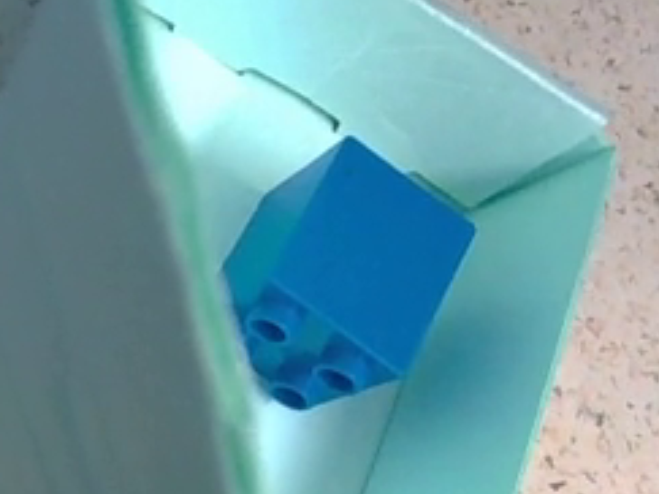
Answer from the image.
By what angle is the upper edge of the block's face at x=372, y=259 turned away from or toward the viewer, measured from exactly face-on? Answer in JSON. {"direction": "away", "degrees": 18}
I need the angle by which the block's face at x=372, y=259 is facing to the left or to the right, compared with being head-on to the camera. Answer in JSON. {"direction": "right", "degrees": 32}
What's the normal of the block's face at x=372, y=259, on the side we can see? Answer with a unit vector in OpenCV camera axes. x=0.48, y=-0.28, z=-0.83
